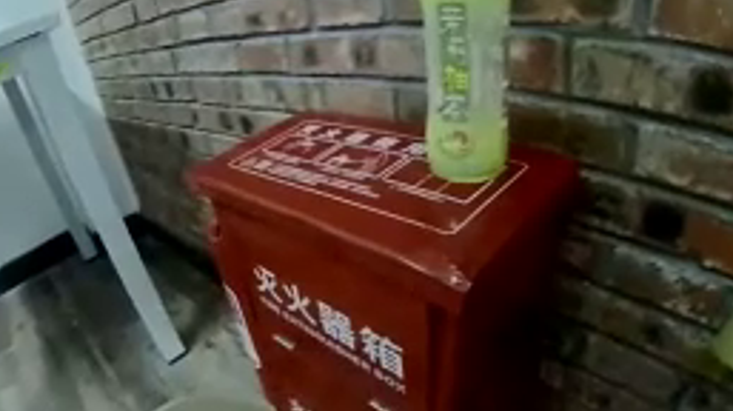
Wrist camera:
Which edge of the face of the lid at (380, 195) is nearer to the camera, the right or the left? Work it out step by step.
Normal (right, down, forward): x=-0.16, y=-0.84, z=-0.52
Result: The right edge.
